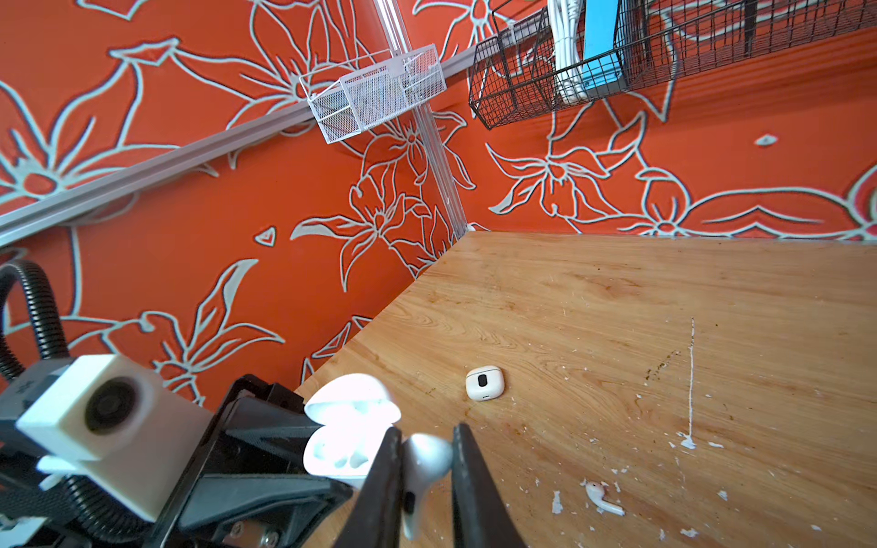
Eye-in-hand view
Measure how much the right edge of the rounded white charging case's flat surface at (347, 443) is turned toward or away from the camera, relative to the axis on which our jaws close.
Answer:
9° toward
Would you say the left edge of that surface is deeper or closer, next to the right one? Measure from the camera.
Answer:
deeper
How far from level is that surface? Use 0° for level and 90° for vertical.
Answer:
33°
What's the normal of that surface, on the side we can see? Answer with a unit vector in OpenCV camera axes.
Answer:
(-0.12, -0.48, -0.87)
